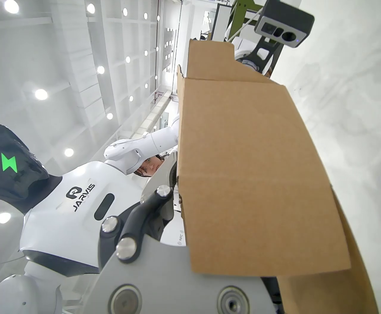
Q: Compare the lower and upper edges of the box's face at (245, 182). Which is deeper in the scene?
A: Upper
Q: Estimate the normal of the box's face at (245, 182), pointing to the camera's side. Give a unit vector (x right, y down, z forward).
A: (0.04, -0.45, -0.89)
